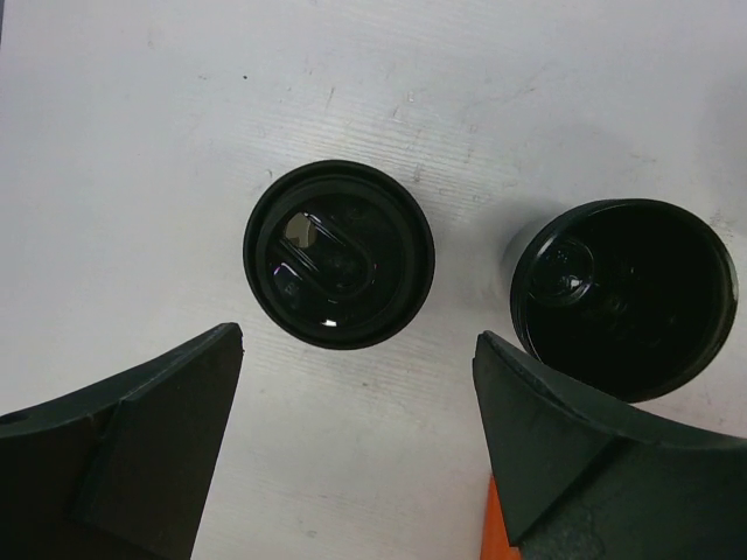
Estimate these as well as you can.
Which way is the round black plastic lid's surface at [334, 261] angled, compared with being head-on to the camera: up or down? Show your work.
Normal (right, down, forward): [-0.03, 0.20, -0.98]
Result: Down
